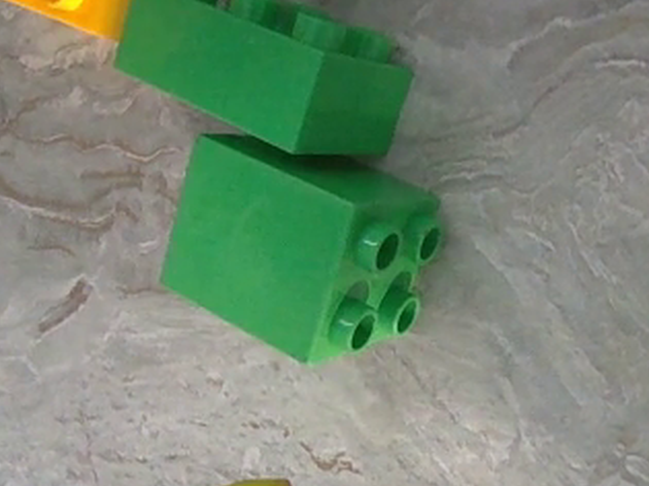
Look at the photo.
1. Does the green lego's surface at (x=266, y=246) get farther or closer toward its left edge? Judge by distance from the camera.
Farther.
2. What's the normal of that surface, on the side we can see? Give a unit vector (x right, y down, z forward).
x=-0.57, y=0.09, z=-0.81
